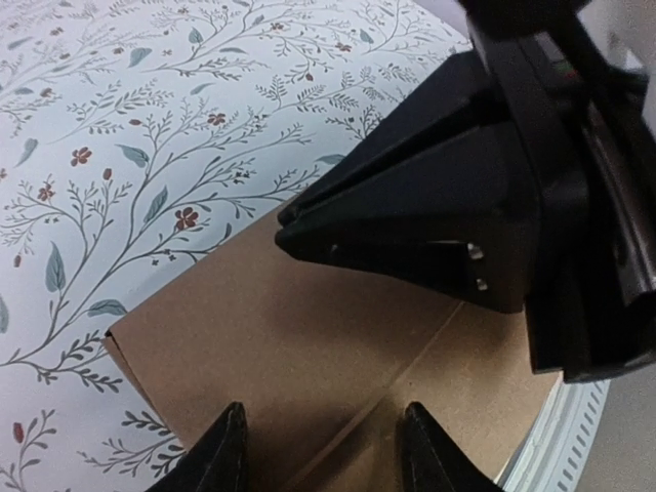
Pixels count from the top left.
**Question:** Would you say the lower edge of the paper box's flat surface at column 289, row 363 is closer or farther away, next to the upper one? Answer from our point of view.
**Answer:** Closer

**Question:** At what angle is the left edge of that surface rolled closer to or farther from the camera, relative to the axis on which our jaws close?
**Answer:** Closer by 3°

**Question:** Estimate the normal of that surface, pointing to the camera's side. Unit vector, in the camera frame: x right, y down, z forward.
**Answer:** (0.06, -0.60, -0.80)

